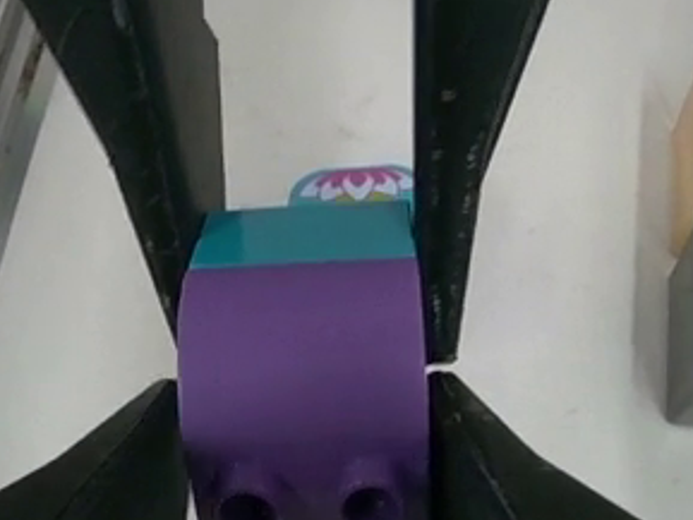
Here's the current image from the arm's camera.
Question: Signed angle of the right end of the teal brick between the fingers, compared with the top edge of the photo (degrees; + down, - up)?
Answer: -1

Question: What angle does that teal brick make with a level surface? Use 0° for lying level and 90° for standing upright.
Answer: 3 deg

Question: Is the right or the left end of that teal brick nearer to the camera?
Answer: The right end

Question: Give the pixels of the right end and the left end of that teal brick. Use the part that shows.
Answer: <413, 235> and <191, 239>

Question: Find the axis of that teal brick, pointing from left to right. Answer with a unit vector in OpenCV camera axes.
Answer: (0.99, -0.02, -0.12)

